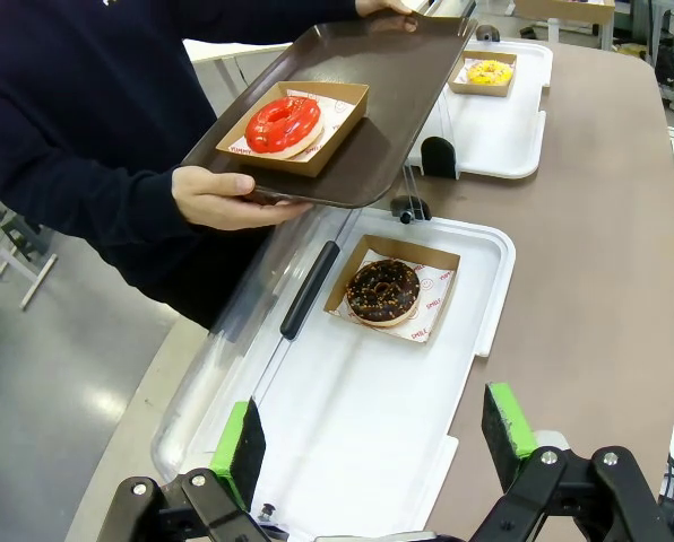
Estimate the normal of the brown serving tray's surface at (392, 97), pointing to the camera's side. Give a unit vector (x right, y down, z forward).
(-0.30, -0.49, -0.82)

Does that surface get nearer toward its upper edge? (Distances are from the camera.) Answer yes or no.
No.

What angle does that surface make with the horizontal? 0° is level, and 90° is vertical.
3 deg.

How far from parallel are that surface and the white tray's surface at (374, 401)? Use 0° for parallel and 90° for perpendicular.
3 deg.

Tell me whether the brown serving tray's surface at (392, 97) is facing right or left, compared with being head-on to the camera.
Left.

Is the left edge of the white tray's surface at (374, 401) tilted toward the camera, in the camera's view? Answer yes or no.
No.

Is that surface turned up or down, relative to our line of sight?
Up.

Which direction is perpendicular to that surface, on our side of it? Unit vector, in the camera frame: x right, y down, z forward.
(-0.30, -0.54, -0.79)

